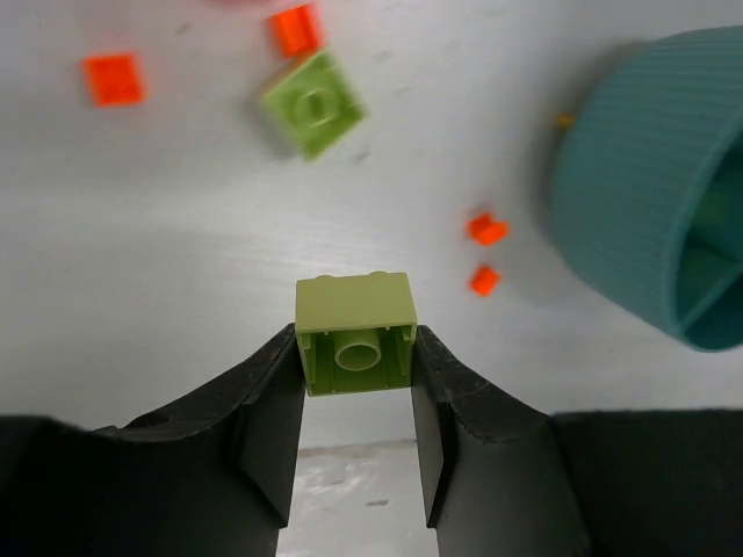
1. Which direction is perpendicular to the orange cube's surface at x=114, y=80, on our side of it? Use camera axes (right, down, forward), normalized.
(0.34, 0.39, -0.86)
